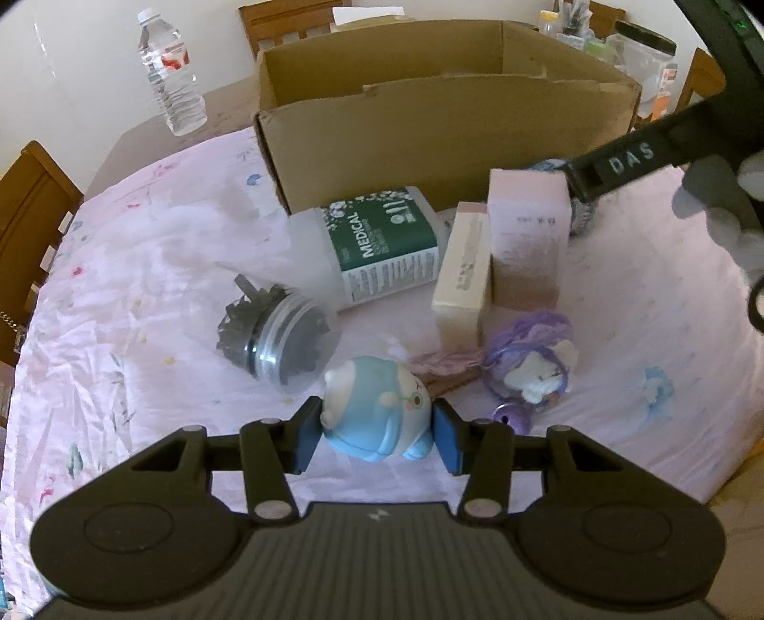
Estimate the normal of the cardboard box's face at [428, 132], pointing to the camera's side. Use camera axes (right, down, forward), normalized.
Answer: (0.26, 0.80, -0.54)
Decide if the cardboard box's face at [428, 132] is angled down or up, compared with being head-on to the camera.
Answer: down
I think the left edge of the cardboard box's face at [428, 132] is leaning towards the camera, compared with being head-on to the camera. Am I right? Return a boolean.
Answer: true
